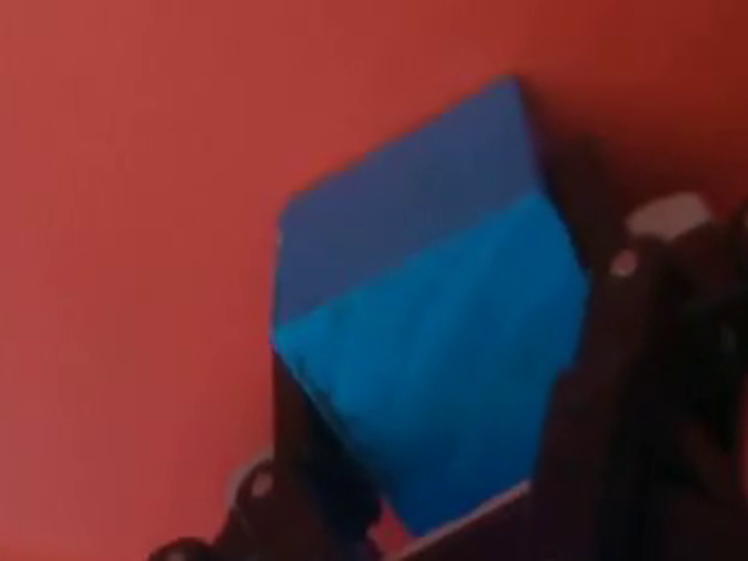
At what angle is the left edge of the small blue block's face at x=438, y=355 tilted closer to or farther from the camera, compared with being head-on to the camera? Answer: 3° farther
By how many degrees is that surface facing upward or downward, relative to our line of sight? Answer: 25° down
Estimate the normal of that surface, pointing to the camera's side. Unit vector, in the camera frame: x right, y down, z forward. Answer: x=-0.09, y=0.38, z=-0.92
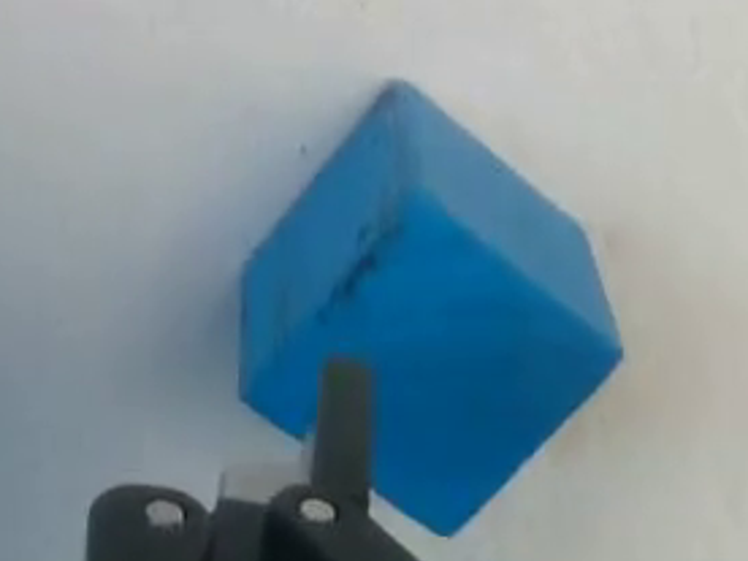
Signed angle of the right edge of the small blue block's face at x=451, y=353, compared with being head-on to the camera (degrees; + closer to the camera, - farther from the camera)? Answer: -4
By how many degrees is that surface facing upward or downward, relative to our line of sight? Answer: 28° down
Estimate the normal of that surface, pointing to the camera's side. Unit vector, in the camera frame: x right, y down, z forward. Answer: x=0.03, y=0.44, z=-0.90
